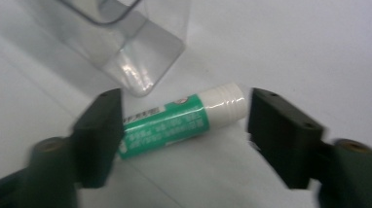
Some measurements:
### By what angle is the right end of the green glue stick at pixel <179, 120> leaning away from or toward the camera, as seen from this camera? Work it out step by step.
Ends: right <244, 98>; left <115, 142>
Axis, left to right (right, down, forward): [0.94, -0.32, 0.15]
Result: 6° away.

